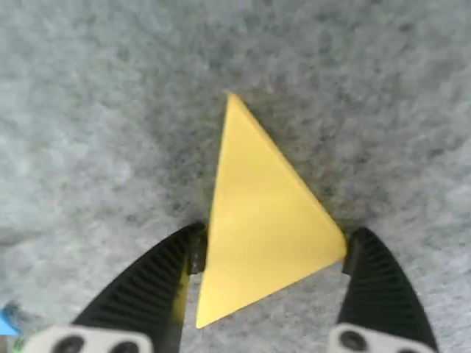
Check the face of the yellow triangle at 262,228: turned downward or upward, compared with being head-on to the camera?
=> Down
